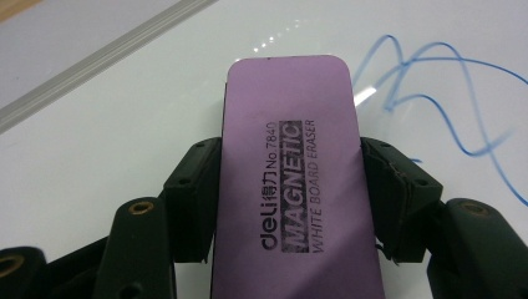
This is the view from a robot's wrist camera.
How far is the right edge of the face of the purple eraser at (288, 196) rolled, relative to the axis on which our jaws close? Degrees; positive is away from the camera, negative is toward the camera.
-3

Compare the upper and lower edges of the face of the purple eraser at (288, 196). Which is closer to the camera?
lower

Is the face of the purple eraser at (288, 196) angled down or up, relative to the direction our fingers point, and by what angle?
up by 41°

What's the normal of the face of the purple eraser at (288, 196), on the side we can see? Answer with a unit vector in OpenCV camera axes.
[-0.04, -0.38, -0.93]

